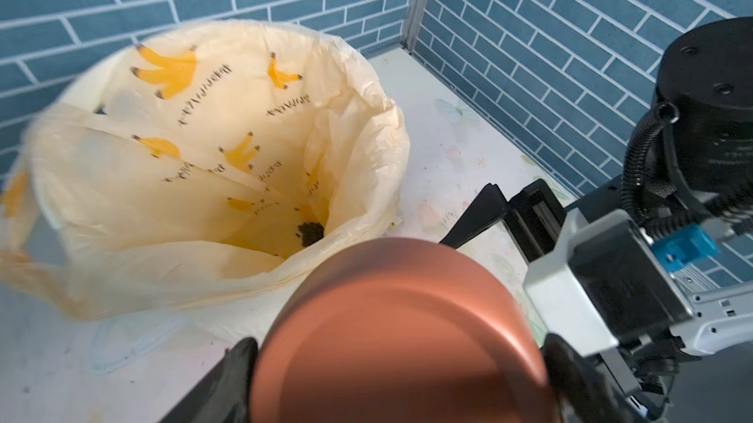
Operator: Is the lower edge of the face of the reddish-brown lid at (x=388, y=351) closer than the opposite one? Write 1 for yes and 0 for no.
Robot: 0
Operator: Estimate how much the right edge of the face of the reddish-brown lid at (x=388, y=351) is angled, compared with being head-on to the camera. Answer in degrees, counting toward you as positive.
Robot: 4
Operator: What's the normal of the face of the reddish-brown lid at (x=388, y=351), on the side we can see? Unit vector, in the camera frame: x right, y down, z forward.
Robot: x=-0.09, y=0.32, z=-0.94
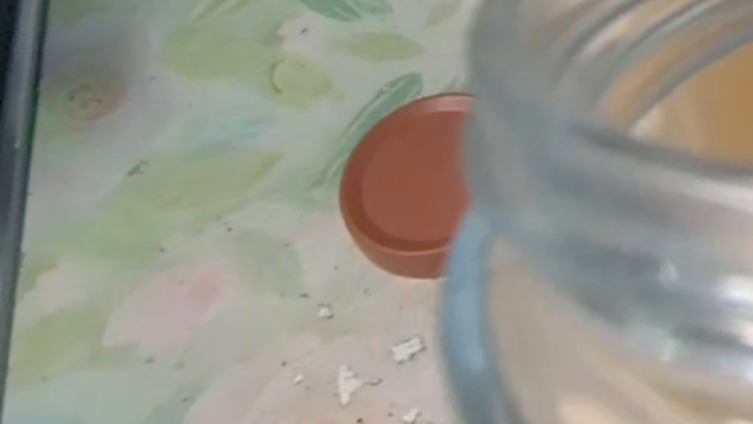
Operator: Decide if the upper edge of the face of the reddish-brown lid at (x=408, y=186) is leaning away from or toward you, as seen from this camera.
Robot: Away
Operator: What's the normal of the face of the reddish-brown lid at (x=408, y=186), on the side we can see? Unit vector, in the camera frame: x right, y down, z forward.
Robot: x=-0.44, y=-0.38, z=-0.82
